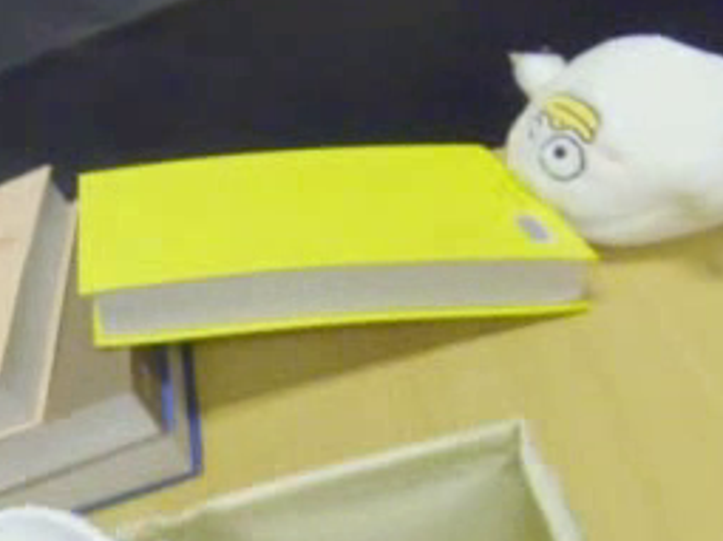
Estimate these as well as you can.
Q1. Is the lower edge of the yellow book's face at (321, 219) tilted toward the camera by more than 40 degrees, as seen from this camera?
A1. Yep

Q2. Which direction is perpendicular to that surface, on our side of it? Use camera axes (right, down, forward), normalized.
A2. (0.01, -0.84, -0.54)

